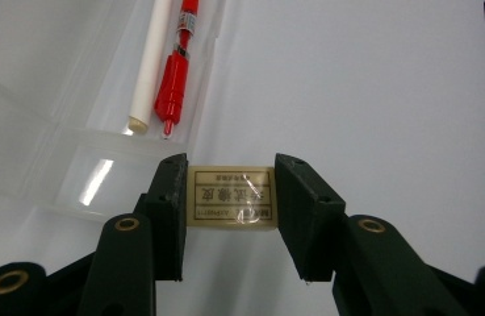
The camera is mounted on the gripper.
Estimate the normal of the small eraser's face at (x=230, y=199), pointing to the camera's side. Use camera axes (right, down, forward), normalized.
x=0.15, y=-0.23, z=-0.96
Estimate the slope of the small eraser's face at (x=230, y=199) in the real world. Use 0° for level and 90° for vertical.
10 degrees.
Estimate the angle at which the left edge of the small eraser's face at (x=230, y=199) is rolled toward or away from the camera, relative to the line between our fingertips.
1 degree toward the camera.
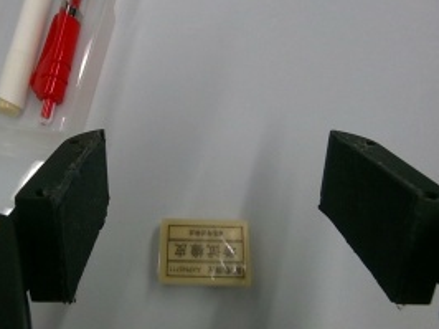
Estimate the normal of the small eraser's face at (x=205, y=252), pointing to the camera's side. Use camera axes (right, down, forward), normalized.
x=0.02, y=-0.23, z=-0.97
